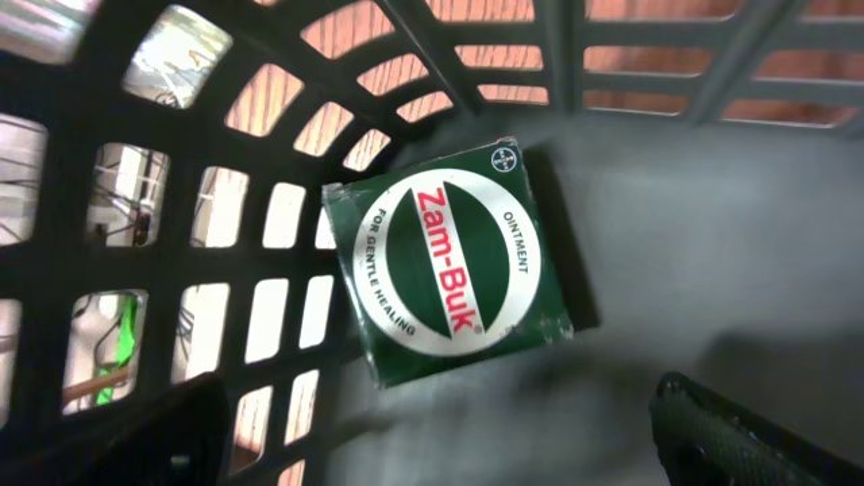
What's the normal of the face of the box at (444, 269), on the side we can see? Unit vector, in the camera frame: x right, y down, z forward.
[-0.03, -0.12, -0.99]
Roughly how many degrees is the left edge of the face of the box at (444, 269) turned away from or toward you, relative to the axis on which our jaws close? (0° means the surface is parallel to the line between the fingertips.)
away by 1 degree
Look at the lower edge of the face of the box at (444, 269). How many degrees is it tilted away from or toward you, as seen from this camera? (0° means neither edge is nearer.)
toward by 3 degrees
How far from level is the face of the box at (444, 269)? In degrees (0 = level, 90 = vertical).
18 degrees
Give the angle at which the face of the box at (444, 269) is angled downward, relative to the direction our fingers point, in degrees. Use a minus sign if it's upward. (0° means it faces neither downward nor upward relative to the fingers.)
-33
